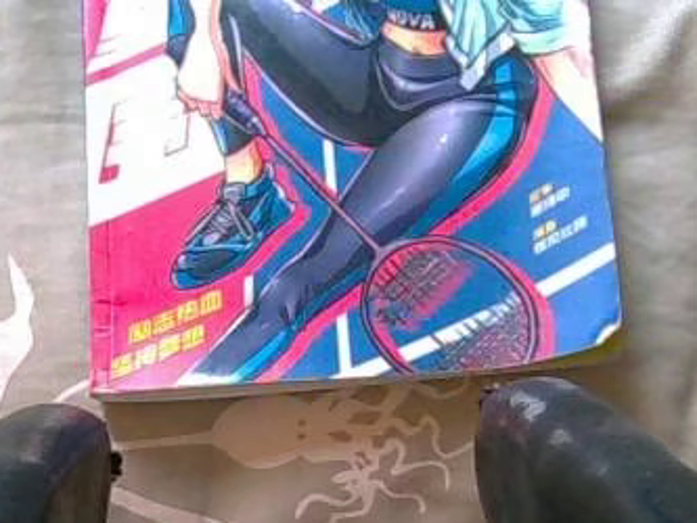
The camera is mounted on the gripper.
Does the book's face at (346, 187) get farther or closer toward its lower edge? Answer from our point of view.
Closer.
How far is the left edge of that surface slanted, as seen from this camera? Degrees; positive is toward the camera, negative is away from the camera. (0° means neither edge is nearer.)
-3
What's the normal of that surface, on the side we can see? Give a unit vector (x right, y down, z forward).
[-0.04, -0.36, -0.93]
